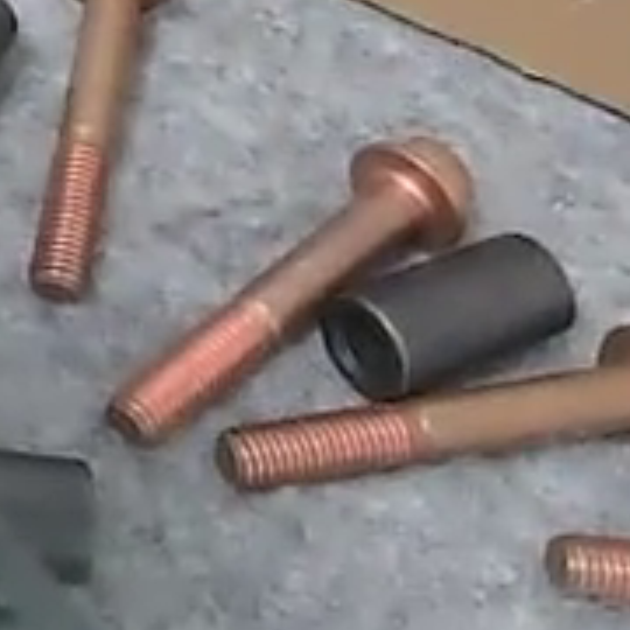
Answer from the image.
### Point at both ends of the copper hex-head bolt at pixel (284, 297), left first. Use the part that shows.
(122, 435) and (454, 153)

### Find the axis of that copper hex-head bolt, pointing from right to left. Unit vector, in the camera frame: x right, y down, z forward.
x=-0.64, y=0.60, z=-0.49

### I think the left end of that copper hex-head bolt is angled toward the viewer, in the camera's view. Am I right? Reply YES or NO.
YES

